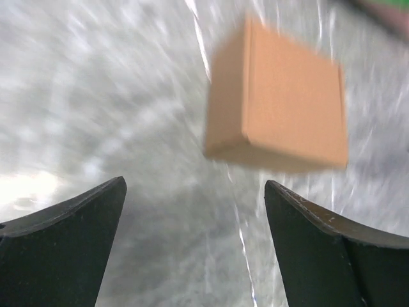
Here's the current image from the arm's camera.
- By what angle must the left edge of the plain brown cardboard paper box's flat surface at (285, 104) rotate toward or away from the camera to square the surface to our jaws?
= turn it 26 deg away from the camera
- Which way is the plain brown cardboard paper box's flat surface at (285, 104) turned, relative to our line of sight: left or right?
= right
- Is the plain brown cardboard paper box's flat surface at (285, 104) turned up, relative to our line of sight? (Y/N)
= Y
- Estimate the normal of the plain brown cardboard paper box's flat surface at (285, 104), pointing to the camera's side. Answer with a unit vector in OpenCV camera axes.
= x=0.44, y=-0.20, z=-0.87
